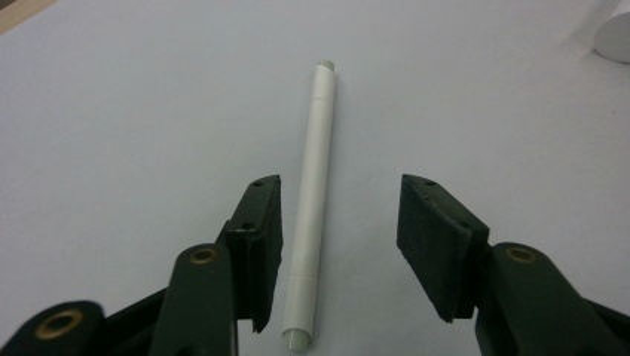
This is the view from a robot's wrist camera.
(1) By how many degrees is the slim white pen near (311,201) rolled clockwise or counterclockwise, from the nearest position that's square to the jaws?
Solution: Clockwise by 7 deg
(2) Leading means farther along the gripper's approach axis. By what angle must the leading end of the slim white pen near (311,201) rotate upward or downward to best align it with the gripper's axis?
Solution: Turn it downward by 50 deg
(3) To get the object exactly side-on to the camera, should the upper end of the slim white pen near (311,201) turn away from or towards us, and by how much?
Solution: Turn it towards us by 22 deg
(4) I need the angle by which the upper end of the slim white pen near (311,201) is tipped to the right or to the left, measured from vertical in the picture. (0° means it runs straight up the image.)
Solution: To the right by 6 deg
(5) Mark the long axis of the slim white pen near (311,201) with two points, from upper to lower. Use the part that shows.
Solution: (325,61) and (297,349)
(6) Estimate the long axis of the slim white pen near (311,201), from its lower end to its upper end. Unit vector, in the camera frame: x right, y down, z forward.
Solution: x=0.09, y=-0.92, z=0.38
